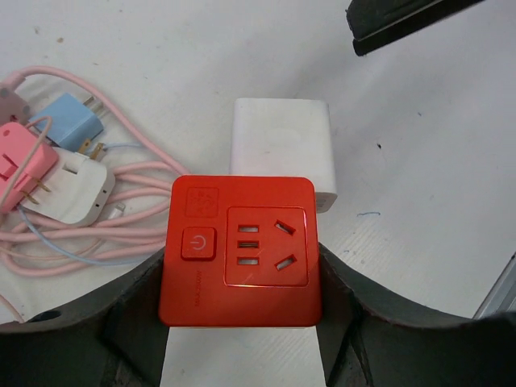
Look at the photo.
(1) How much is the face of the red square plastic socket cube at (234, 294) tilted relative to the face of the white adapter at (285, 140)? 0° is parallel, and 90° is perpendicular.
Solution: 2°
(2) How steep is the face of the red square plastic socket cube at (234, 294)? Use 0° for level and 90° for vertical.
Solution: 7°
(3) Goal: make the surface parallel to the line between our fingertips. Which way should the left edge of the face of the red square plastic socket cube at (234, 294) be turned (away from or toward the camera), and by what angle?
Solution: turn it 2° away from the camera
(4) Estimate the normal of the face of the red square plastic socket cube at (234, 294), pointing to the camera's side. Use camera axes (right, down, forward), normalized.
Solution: x=0.03, y=-0.40, z=-0.92
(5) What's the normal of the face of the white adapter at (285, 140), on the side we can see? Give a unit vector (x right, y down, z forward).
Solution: x=0.02, y=-0.42, z=-0.91
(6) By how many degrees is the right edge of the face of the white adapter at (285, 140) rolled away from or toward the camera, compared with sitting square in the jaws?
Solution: 1° away from the camera
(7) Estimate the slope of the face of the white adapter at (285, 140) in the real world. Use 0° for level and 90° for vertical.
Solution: 9°
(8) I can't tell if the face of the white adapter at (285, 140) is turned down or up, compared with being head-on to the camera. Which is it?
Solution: up
